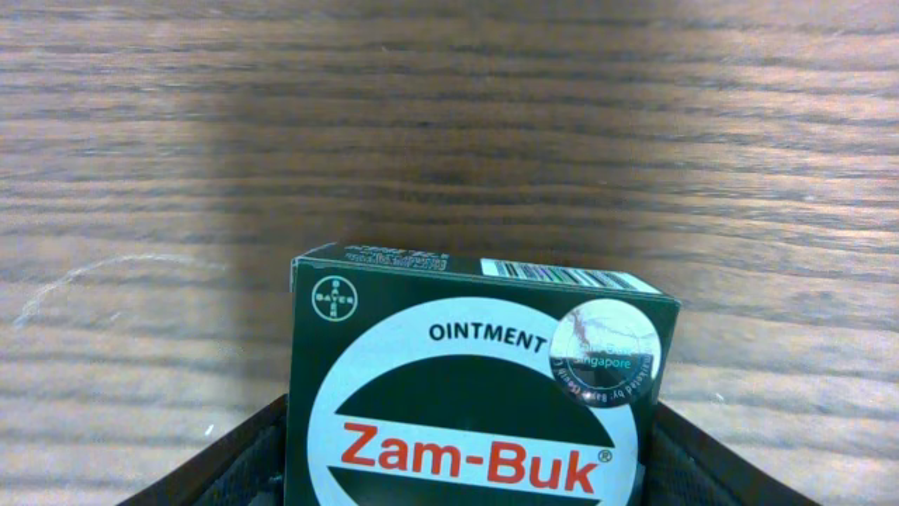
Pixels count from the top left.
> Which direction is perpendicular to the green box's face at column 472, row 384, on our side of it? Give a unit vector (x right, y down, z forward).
[-0.01, 0.11, -0.99]
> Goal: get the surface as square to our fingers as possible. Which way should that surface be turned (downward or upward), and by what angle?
Turn it down by 20 degrees.
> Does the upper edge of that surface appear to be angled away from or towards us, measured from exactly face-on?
Towards.
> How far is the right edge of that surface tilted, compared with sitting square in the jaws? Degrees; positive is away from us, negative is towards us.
0
